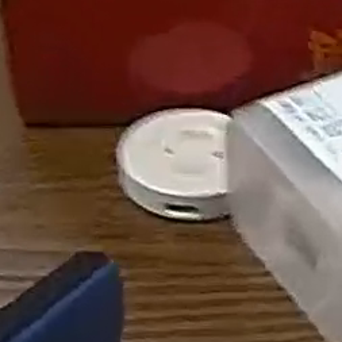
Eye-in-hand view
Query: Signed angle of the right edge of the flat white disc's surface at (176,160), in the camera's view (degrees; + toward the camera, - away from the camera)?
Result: 2
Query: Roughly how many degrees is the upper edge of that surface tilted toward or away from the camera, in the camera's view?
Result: away by 51°
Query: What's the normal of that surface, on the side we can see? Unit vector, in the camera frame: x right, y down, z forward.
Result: (-0.02, -0.77, -0.64)
